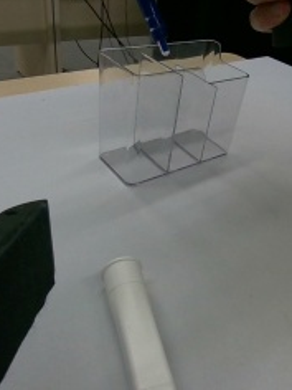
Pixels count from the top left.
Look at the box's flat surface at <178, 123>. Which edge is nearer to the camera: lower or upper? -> Upper.
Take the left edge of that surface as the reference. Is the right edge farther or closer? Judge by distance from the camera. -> Farther.
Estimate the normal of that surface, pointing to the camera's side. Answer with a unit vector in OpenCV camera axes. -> x=0.55, y=0.59, z=-0.60
